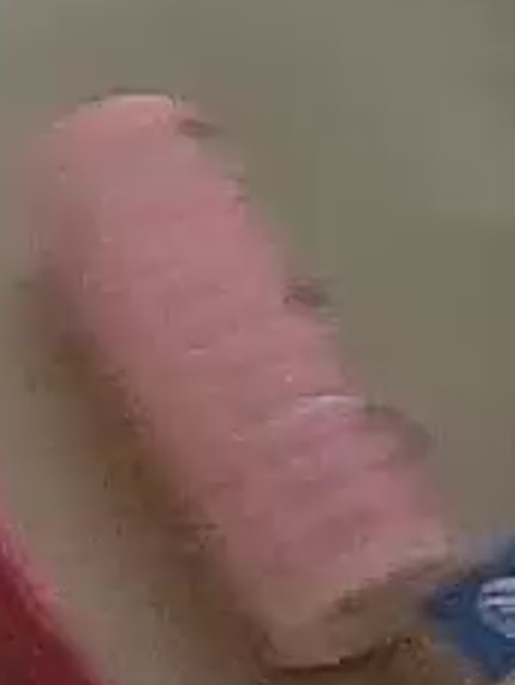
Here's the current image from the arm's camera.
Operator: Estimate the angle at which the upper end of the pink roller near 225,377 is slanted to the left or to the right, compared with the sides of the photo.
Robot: 29 deg to the left
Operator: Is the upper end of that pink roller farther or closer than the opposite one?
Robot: farther
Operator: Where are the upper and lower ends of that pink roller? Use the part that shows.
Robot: 77,109 and 377,643
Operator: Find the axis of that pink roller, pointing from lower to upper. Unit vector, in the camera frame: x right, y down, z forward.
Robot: x=-0.45, y=-0.78, z=0.43
